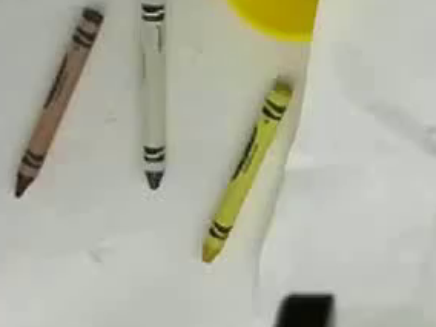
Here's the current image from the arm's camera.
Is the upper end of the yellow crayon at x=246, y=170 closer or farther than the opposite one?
Closer
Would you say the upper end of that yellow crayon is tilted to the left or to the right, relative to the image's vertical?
Right
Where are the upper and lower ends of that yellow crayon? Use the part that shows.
x=288, y=80 and x=204, y=261
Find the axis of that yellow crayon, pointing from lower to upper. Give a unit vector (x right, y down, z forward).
(0.37, -0.85, -0.38)
